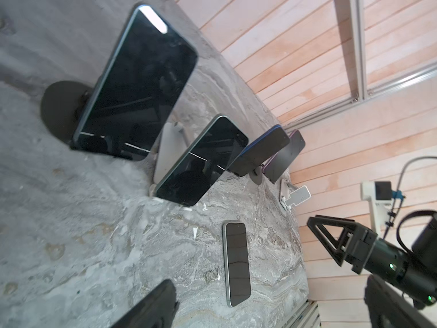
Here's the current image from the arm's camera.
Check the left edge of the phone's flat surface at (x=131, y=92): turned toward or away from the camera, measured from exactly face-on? toward the camera
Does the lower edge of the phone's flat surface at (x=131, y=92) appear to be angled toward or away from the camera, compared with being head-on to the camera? away from the camera
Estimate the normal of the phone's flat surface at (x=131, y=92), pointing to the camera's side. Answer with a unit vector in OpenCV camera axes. [0.57, 0.55, -0.61]
